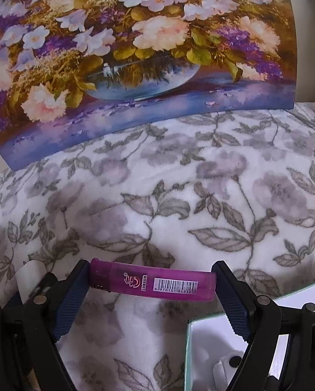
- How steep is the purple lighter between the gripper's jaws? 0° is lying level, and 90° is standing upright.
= 6 degrees
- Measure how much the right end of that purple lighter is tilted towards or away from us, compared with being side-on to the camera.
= towards us by 6 degrees
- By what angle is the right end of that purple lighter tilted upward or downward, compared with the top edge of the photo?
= downward by 7 degrees
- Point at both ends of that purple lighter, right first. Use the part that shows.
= <215, 288> and <87, 272>
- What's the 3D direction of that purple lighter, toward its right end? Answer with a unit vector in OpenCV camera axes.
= (0.99, 0.07, -0.11)
